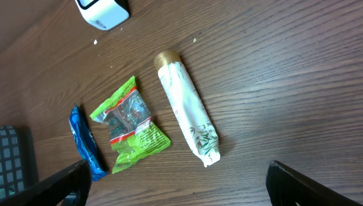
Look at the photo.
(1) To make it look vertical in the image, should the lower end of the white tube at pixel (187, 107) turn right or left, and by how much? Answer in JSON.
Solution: {"turn": "left", "degrees": 23}
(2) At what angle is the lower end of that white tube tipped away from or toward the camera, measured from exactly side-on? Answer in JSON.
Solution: {"direction": "toward", "degrees": 8}
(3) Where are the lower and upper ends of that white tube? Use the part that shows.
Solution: (212, 164) and (164, 51)
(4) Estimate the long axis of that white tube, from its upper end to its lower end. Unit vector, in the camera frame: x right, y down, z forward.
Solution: [0.38, 0.91, -0.16]
